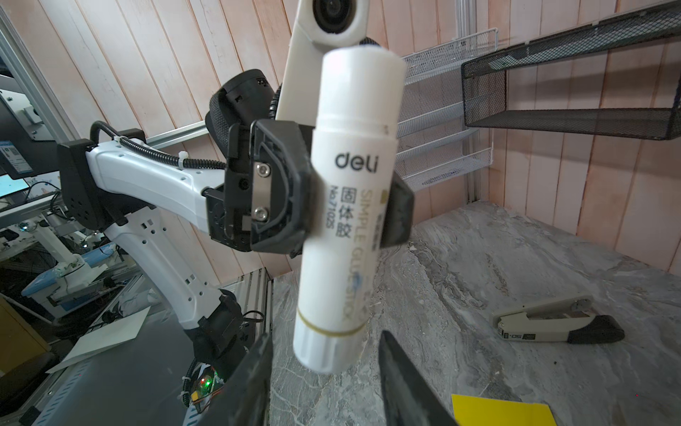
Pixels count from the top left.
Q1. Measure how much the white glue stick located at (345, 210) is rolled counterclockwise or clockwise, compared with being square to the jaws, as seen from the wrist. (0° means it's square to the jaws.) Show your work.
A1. Ends: upper (367, 45); lower (323, 373)
Axis, lower to upper (right, down, forward): [0.13, -0.96, -0.23]
Fingers: [-0.07, -0.46, 0.88]
Result: Clockwise by 7°.

